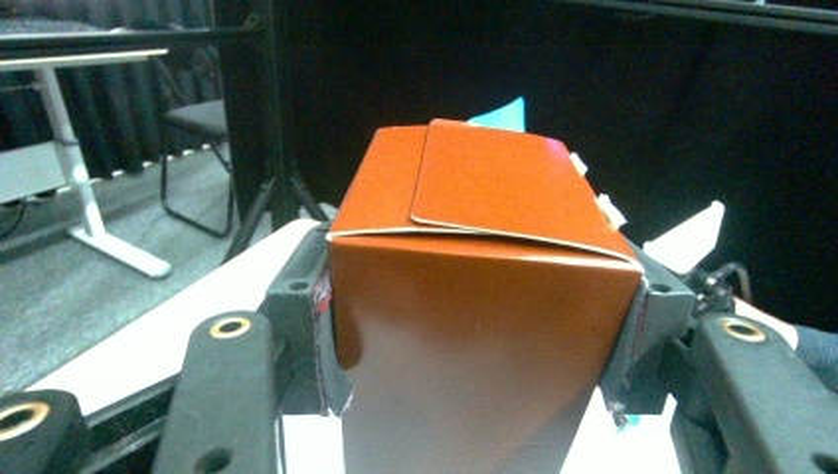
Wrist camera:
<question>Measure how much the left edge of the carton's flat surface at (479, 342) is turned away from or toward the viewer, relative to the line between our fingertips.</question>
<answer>Away from the viewer by 3 degrees</answer>
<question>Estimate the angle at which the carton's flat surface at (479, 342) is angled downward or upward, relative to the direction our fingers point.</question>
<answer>Downward by 10 degrees</answer>
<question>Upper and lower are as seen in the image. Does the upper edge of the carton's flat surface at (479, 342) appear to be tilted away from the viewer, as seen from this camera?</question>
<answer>No</answer>
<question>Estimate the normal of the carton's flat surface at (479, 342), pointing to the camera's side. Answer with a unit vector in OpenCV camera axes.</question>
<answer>[-0.05, 0.48, -0.88]</answer>
